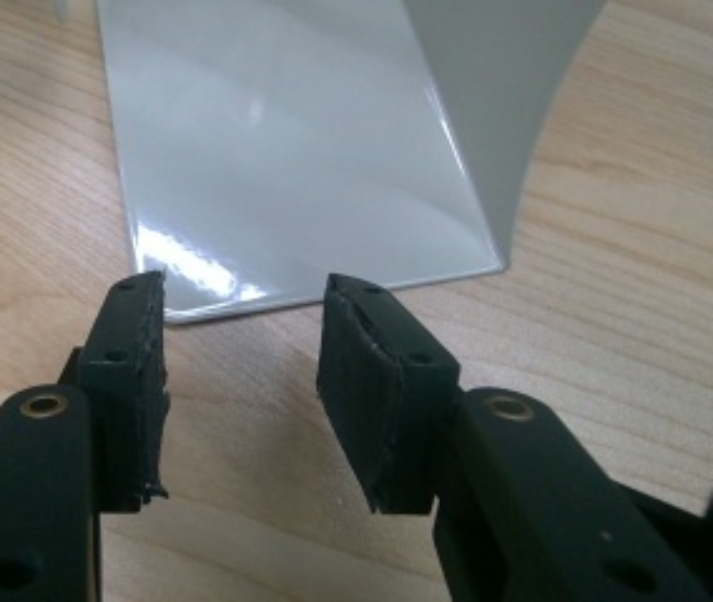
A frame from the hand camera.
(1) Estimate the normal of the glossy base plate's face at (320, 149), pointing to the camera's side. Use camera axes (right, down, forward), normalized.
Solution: (0.24, -0.34, -0.91)
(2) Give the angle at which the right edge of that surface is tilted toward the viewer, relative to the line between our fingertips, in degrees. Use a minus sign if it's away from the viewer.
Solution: 2
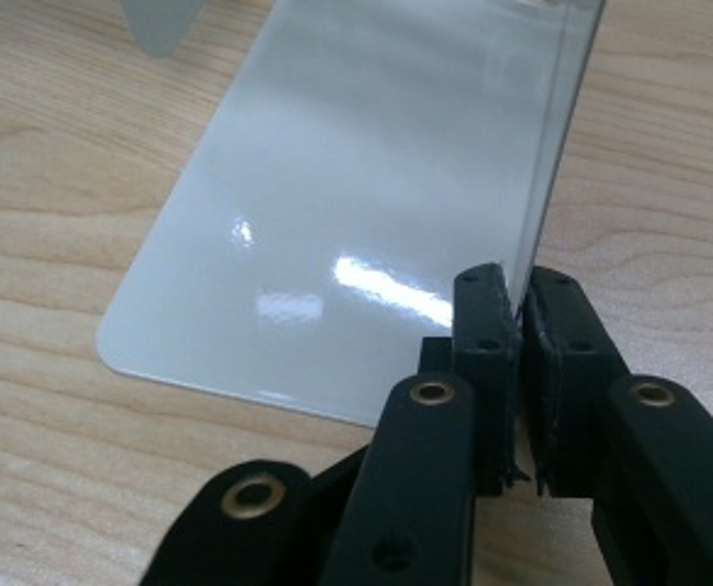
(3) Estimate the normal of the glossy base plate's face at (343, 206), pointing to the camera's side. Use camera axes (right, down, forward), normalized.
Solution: (-0.15, -0.44, -0.88)
